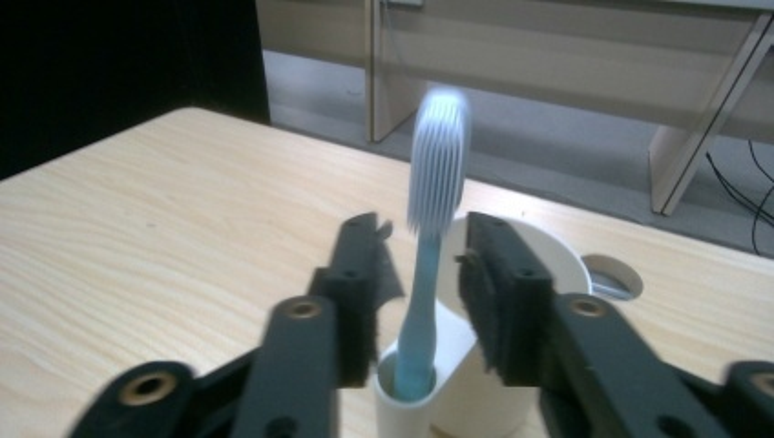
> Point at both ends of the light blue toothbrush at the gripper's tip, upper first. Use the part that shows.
(446,88) and (411,402)
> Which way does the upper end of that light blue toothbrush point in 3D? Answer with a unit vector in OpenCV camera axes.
(0.06, -0.93, -0.36)
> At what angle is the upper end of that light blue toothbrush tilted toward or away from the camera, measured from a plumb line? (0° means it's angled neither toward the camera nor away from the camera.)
away by 17°
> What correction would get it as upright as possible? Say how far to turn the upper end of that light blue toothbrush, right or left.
0°
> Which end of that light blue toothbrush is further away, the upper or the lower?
lower
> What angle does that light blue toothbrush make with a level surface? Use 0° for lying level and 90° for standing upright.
73°
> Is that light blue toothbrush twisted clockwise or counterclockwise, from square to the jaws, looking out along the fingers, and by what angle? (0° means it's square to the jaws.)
clockwise by 3°
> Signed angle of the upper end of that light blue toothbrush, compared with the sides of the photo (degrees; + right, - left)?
6
